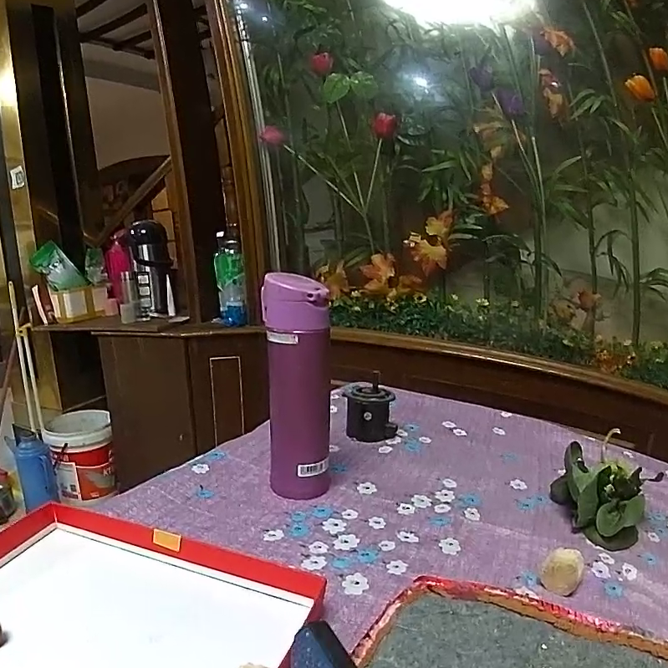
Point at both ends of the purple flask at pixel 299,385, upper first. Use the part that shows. 293,272 and 300,499
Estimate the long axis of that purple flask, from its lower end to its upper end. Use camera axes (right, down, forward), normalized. x=-0.01, y=-0.98, z=-0.18
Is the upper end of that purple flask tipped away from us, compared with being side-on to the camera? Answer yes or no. no
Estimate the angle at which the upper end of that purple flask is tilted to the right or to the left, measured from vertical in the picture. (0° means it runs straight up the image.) left by 2°
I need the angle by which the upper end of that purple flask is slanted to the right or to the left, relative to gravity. left by 2°
